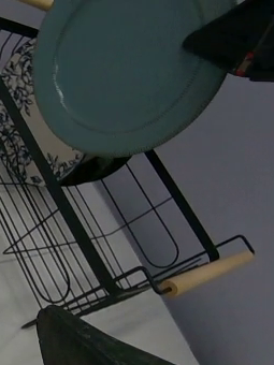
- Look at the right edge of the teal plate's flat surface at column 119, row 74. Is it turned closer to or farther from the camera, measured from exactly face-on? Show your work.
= Normal (right, down, forward): [-0.25, 0.07, -0.97]
Result: Closer.
